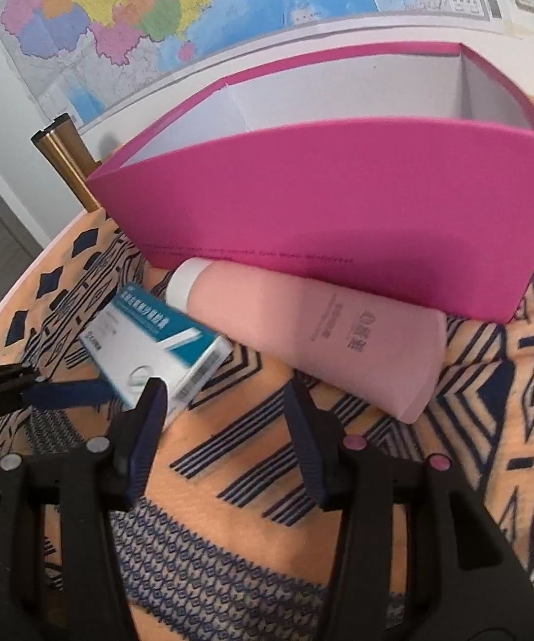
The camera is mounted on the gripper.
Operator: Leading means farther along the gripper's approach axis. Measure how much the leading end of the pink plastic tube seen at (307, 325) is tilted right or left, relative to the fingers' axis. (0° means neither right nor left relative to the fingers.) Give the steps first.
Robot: Ends: left (171, 275); right (440, 377)
Axis, right to left (right, down, forward): [-0.84, -0.33, 0.43]
Fingers: [-0.14, -0.29, 0.95]
Result: 51° left
